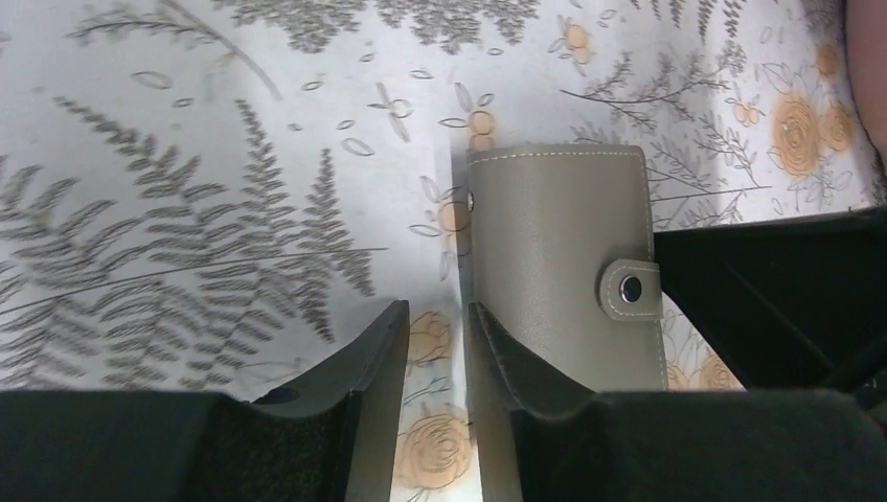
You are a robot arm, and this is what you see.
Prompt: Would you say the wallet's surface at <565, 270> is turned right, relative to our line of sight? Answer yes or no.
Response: yes

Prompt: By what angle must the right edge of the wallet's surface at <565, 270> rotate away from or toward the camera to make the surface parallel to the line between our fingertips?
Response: turn it toward the camera by 15°

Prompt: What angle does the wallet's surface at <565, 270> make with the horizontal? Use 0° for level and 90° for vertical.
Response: 9°

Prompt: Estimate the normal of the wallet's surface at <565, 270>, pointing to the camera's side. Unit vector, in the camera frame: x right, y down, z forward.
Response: (0.25, -0.01, -0.97)

